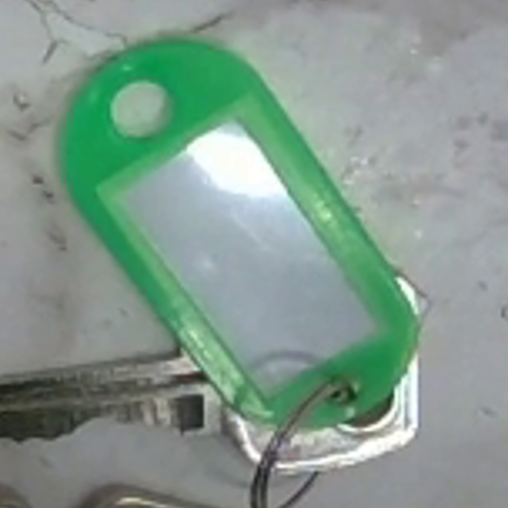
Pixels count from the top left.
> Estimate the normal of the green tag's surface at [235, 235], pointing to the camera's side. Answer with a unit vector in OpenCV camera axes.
(0.17, 0.37, -0.91)
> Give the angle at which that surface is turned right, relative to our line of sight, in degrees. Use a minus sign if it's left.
10
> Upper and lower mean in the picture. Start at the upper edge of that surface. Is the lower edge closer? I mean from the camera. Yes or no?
no
